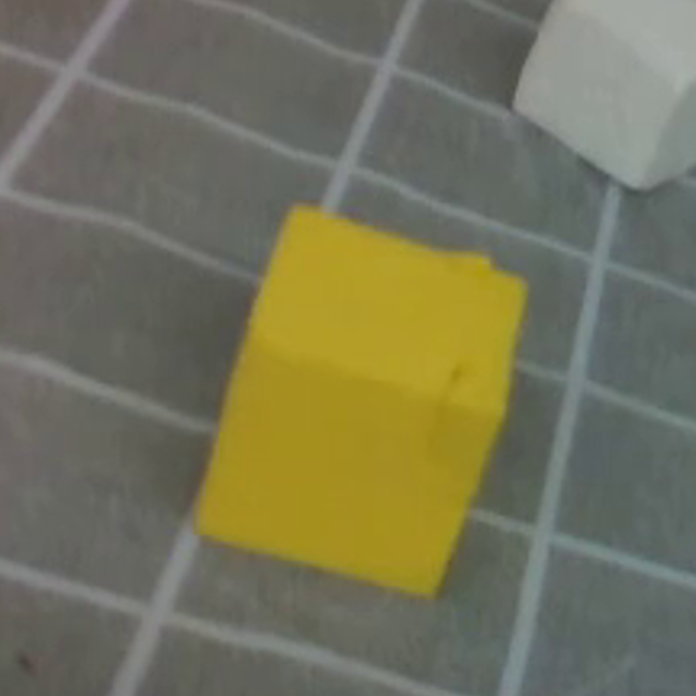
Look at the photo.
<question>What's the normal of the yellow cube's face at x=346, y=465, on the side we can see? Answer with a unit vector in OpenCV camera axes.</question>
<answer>[-0.16, 0.55, -0.82]</answer>
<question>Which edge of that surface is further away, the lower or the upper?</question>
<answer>the lower edge</answer>
